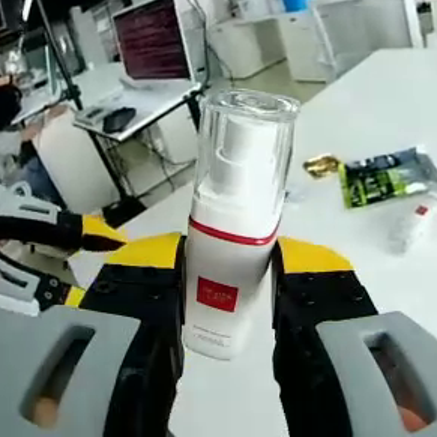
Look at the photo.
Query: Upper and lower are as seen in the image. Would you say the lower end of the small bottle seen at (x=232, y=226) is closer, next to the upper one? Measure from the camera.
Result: no
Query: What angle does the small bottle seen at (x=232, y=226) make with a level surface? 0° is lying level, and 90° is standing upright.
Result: 65 deg
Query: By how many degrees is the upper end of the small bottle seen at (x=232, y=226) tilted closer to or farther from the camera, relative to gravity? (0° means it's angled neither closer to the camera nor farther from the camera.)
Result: closer by 1 deg
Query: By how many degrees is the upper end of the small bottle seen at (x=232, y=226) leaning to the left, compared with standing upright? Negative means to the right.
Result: -25
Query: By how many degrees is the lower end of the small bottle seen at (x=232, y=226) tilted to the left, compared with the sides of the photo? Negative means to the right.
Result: 10
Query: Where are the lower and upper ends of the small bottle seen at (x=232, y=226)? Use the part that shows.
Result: (x=208, y=356) and (x=254, y=91)
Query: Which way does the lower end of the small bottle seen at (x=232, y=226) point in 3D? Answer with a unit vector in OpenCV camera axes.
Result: (-0.12, 0.83, 0.54)
